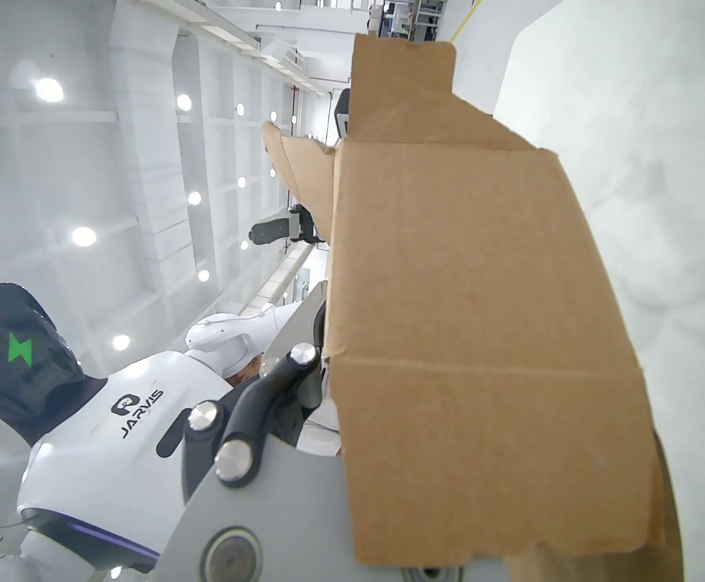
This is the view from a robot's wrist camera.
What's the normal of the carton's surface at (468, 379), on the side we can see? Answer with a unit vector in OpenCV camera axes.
[-0.01, -0.39, -0.92]

